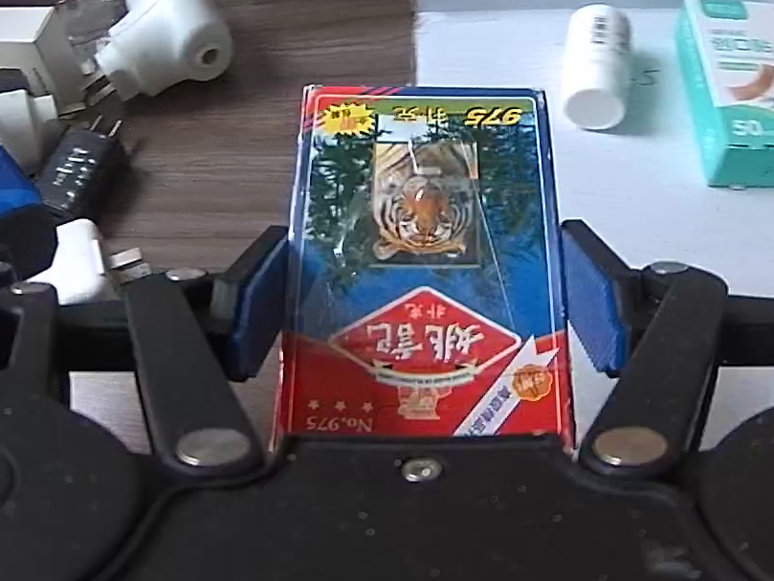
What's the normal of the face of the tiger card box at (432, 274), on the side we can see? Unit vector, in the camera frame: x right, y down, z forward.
(-0.03, -0.33, -0.94)
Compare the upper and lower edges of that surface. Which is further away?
the upper edge
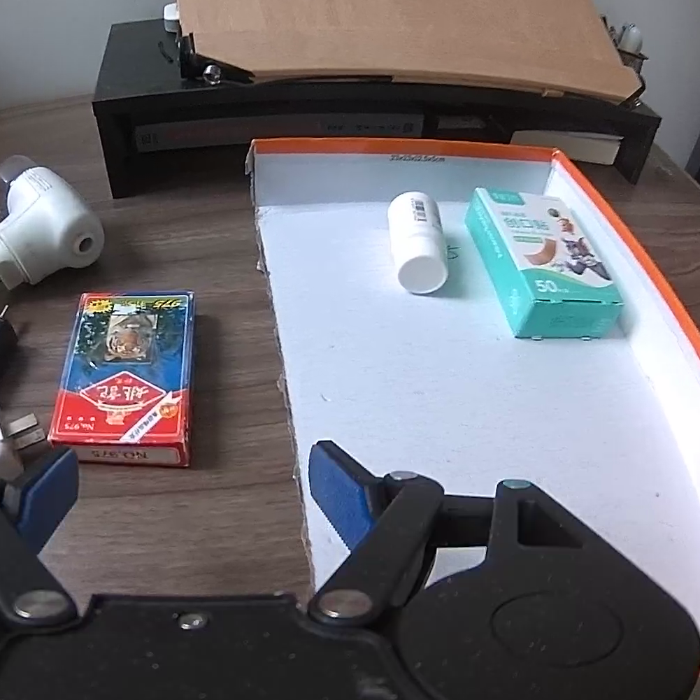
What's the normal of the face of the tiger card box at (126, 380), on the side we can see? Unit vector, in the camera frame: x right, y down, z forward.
(0.15, -0.63, -0.76)
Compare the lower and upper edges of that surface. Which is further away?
the upper edge
